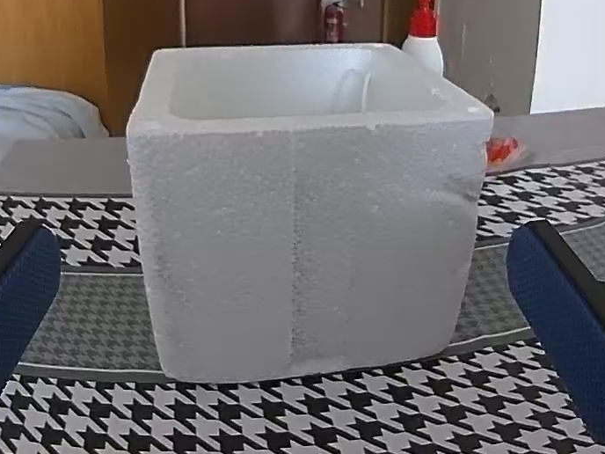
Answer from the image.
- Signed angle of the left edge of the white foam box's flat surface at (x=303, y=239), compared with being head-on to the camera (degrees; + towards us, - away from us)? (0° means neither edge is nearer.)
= 13
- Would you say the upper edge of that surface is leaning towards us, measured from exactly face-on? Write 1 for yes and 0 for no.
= 1
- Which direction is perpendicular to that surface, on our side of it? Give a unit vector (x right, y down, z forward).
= (0.18, 0.52, -0.84)
